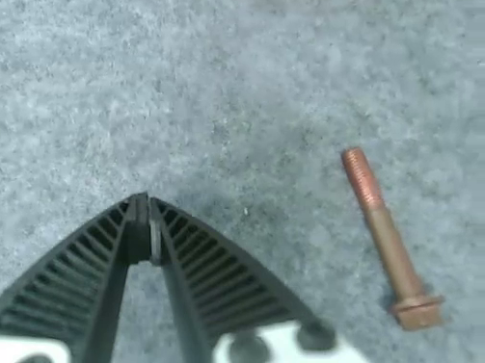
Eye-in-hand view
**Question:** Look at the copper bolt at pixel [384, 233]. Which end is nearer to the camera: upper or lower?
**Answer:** The lower end.

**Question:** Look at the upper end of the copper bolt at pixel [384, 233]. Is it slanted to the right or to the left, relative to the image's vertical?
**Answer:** To the left.

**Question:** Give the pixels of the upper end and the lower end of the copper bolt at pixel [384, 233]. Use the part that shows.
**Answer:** [350, 149] and [422, 328]

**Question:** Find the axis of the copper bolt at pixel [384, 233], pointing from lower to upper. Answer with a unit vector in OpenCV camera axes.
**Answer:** x=-0.22, y=-0.90, z=0.38

